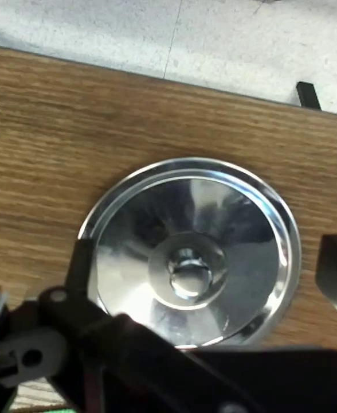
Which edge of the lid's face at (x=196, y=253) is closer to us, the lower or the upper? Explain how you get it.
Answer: Normal (right, down, forward): (0.08, 0.27, -0.96)
Result: The upper edge.
